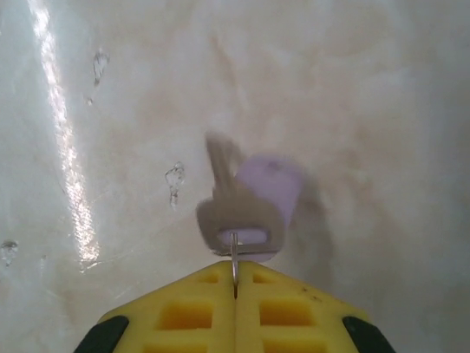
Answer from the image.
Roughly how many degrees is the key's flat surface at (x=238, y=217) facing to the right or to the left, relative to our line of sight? 0 deg
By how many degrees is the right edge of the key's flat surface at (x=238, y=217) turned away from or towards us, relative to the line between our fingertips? towards us by 1 deg
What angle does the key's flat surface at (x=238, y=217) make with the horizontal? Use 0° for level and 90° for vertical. 0 deg
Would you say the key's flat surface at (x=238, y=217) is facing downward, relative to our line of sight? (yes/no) yes
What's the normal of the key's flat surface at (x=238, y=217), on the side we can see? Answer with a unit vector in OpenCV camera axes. [-0.01, 0.12, -0.99]
